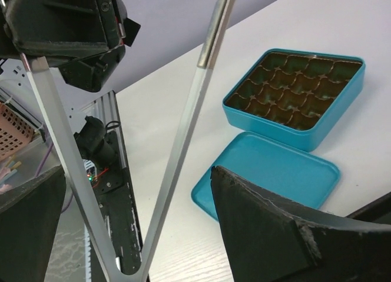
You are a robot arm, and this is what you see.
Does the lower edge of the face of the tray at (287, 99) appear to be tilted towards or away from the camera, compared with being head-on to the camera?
Towards
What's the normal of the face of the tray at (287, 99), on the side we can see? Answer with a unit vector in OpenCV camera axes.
[-0.33, -0.56, -0.76]
